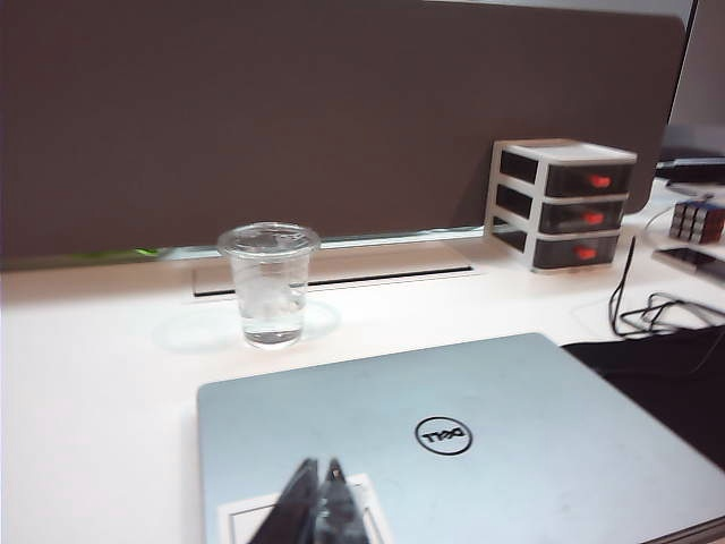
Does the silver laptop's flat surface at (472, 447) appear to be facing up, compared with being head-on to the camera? yep
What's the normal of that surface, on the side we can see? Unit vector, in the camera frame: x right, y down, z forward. [0.04, -0.93, -0.37]
